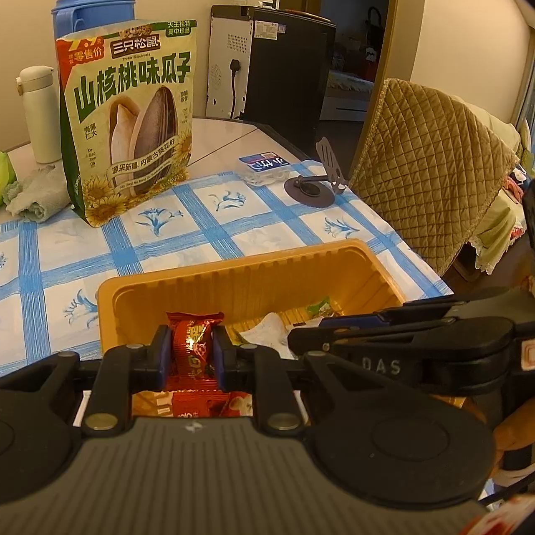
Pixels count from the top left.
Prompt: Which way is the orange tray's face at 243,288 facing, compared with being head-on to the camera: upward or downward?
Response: down

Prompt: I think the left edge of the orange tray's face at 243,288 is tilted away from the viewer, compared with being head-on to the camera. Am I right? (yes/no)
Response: no

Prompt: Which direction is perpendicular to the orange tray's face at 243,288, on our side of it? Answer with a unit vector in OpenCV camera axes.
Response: (0.44, 0.50, -0.74)

